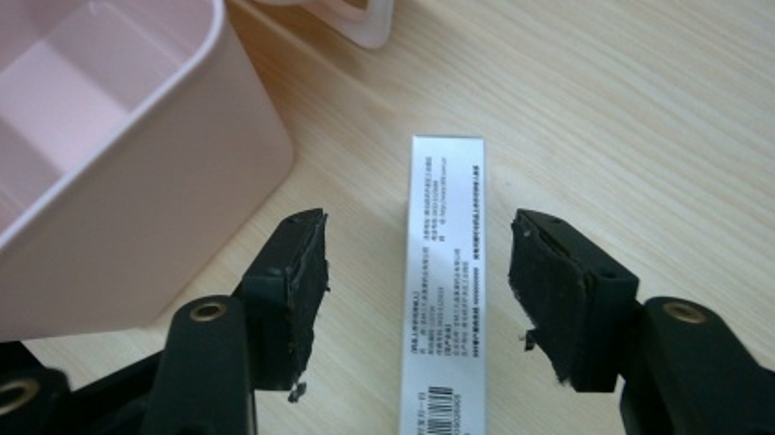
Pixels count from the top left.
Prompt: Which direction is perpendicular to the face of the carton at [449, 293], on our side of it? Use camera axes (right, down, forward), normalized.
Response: x=-0.05, y=-0.24, z=-0.97

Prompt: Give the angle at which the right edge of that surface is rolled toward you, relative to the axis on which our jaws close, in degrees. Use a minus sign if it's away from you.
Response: 4

